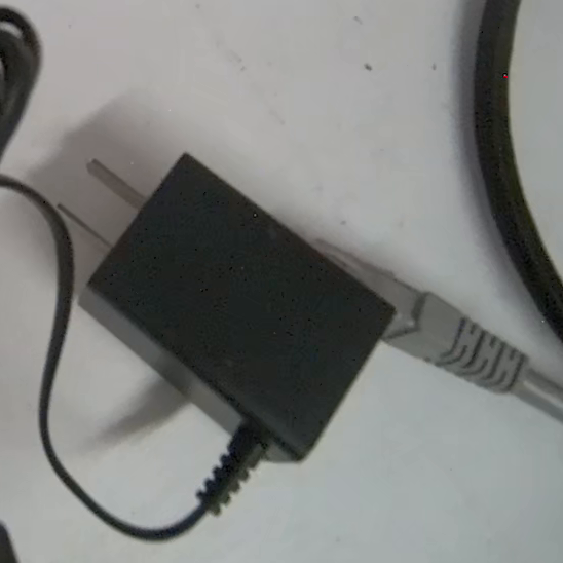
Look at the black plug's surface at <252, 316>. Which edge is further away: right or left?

The right edge

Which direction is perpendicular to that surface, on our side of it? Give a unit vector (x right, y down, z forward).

(0.27, -0.16, -0.95)

